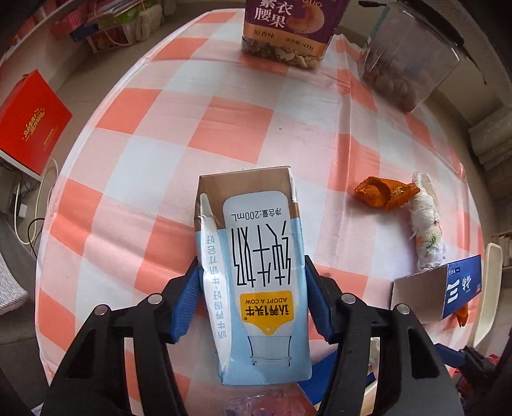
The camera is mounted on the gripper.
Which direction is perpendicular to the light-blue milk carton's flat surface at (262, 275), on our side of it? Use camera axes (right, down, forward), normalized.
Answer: x=-0.12, y=-0.19, z=-0.97
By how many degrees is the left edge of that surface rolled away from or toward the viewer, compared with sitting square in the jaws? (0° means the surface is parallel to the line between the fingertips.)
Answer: away by 9°
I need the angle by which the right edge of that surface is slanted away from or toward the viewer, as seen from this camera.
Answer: toward by 5°
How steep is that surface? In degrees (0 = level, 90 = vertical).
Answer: 13°
